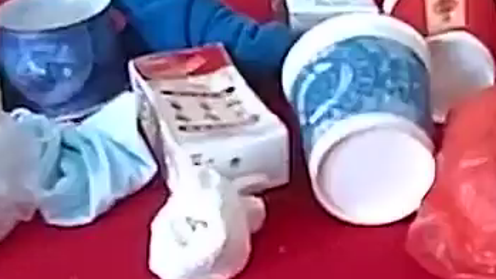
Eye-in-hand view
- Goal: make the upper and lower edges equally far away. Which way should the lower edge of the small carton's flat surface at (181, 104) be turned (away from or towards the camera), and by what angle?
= turn it away from the camera by 66°
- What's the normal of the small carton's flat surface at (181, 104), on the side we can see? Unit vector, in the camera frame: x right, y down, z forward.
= (0.02, -0.90, -0.44)
